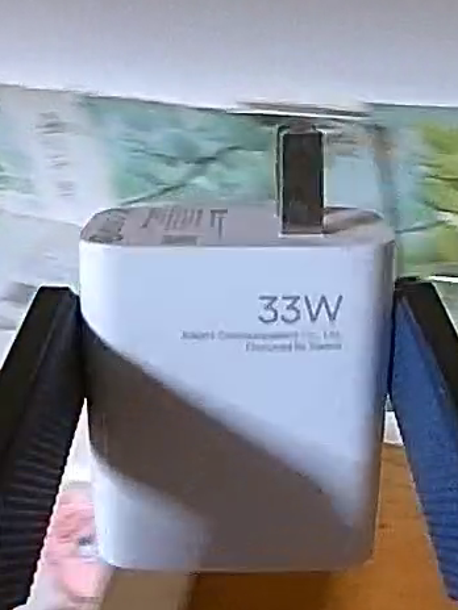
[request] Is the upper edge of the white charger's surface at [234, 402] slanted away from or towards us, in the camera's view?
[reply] Towards.
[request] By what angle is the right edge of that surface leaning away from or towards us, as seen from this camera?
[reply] 2° towards.
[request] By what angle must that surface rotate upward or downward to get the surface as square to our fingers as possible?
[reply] Turn it 9° down.
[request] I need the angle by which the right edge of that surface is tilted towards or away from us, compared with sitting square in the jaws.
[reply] 2° towards.
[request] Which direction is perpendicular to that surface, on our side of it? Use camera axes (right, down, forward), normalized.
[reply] [-0.04, 0.36, -0.93]
